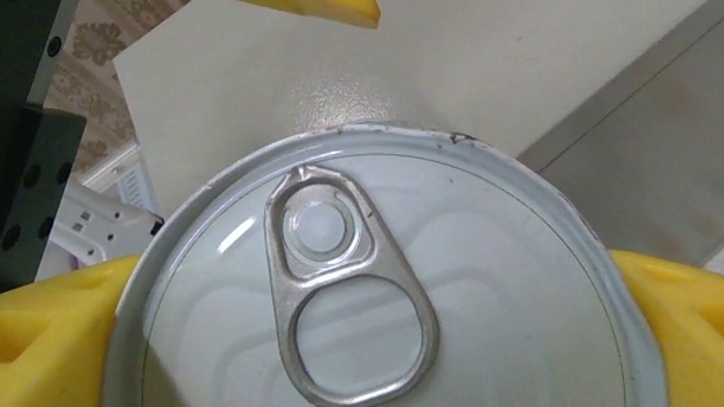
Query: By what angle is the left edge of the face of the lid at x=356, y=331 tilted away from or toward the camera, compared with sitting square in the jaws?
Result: 4° away from the camera
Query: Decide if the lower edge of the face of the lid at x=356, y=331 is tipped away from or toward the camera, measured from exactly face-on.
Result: away from the camera
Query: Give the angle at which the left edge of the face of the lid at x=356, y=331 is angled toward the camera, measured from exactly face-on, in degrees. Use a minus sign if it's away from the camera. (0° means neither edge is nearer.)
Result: -5
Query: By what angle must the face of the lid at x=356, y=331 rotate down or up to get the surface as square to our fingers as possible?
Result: turn it 34° down
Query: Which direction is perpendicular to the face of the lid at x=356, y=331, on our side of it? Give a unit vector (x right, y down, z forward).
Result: x=-0.08, y=0.08, z=-0.99
